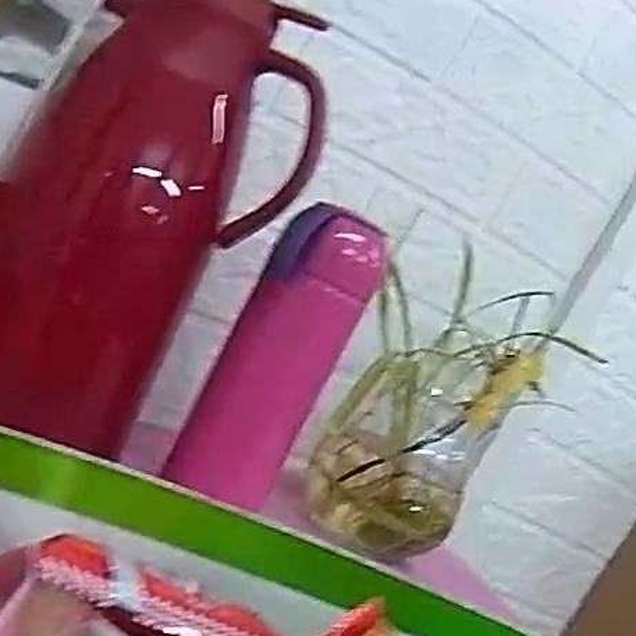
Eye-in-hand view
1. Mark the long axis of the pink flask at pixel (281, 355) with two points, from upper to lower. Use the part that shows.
(357, 215) and (207, 498)
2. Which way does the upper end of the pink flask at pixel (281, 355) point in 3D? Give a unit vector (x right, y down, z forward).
(0.46, -0.88, -0.10)
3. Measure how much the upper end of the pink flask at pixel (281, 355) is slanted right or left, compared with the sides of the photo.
28 degrees right.
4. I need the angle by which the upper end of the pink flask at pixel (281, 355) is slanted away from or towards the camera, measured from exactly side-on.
9 degrees towards.
